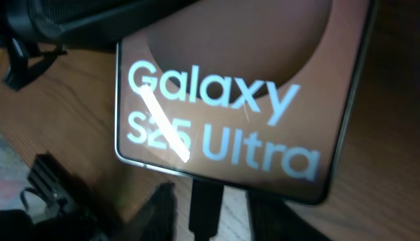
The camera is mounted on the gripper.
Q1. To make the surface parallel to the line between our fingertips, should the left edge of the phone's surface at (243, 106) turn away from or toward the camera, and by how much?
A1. turn it toward the camera by 14 deg

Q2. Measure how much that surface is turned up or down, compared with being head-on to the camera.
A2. down by 3 deg

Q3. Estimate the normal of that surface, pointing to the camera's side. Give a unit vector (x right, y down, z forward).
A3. [-0.22, 0.12, -0.97]

